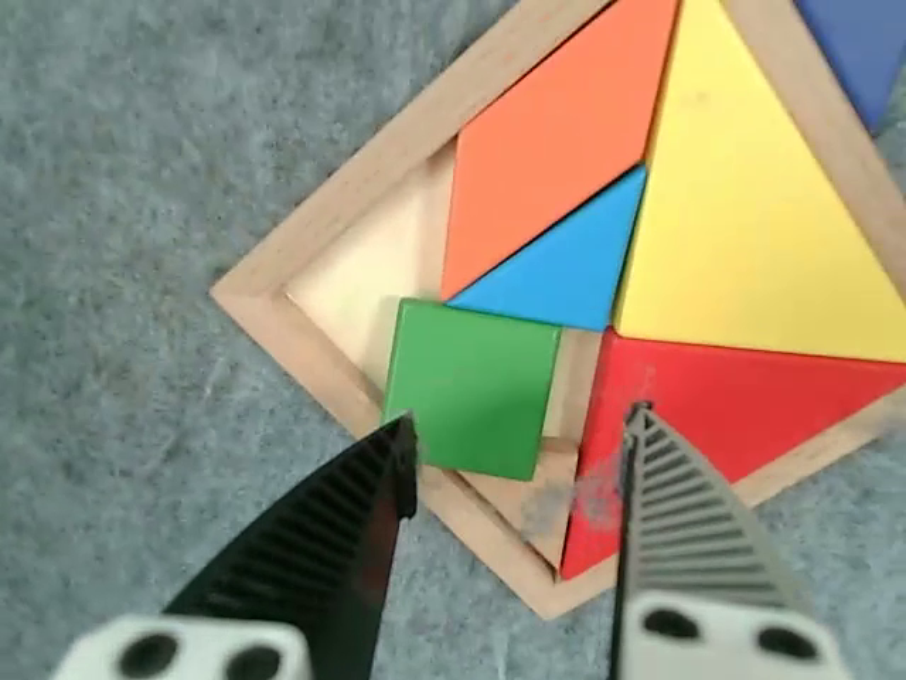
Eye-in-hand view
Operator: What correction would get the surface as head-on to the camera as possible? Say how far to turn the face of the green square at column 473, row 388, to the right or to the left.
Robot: turn it to the right by 1°
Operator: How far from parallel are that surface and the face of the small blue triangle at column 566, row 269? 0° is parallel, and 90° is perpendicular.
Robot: 3°
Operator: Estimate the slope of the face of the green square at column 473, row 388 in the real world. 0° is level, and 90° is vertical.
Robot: 3°
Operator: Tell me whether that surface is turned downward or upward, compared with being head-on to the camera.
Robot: downward
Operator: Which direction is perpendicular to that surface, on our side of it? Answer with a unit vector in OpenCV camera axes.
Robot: (-0.04, 0.34, -0.94)
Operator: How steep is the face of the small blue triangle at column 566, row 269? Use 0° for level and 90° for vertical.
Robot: 1°
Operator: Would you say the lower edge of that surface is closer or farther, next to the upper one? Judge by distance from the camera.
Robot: farther
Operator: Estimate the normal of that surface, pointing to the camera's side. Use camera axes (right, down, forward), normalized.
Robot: (-0.06, 0.39, -0.92)
